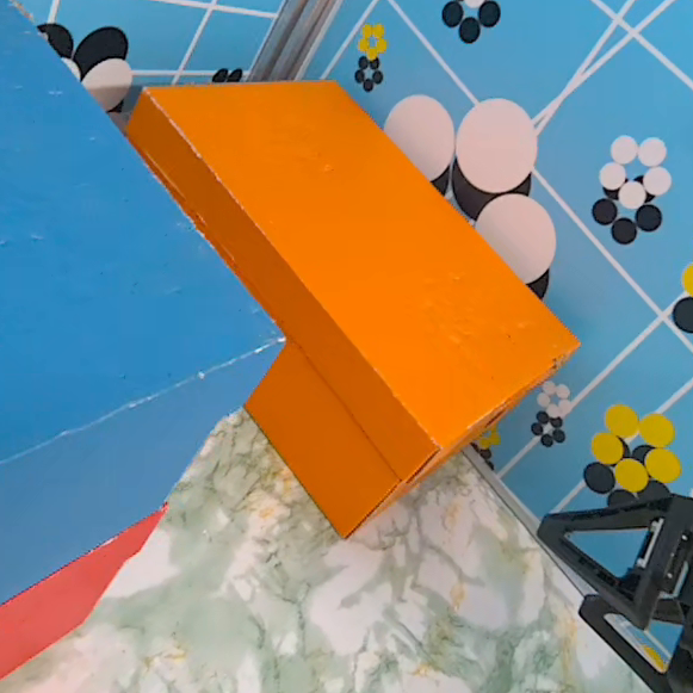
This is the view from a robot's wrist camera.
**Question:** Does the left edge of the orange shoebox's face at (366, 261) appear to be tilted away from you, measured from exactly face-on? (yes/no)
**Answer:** no

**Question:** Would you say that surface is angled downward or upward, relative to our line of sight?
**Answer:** up

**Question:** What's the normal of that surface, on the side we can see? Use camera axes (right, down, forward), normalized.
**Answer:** x=0.53, y=-0.63, z=-0.58

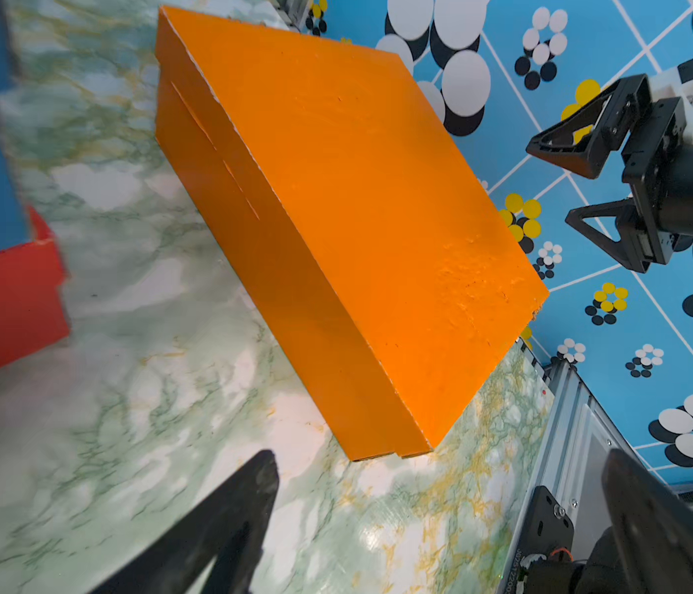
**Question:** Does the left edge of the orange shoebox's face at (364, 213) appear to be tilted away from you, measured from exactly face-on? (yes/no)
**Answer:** no

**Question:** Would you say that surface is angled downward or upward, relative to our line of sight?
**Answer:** up

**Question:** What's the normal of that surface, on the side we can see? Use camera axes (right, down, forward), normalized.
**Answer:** x=0.43, y=-0.39, z=-0.82

